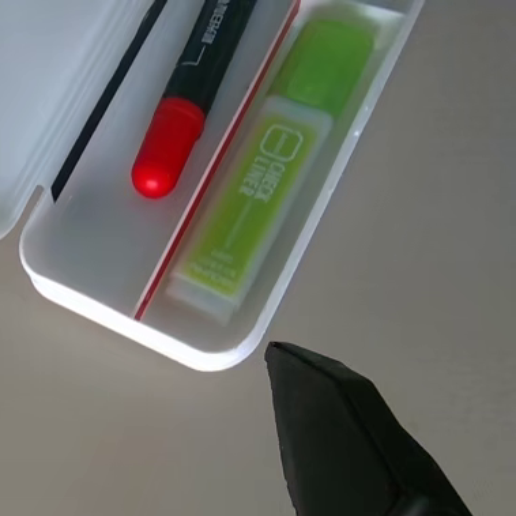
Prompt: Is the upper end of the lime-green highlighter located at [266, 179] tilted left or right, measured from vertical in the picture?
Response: right

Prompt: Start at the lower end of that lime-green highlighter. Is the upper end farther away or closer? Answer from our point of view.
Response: farther away

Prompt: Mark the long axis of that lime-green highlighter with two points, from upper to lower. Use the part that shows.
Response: [346, 18] and [200, 311]

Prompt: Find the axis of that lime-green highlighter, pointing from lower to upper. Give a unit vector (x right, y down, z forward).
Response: x=0.39, y=-0.85, z=0.35

